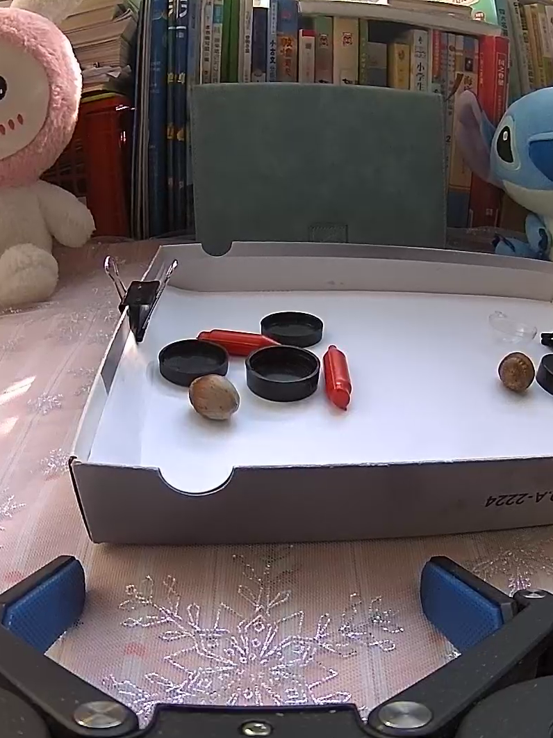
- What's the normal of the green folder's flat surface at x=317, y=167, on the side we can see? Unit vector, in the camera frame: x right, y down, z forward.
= (0.11, 0.27, -0.96)
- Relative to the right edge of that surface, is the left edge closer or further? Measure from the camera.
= closer
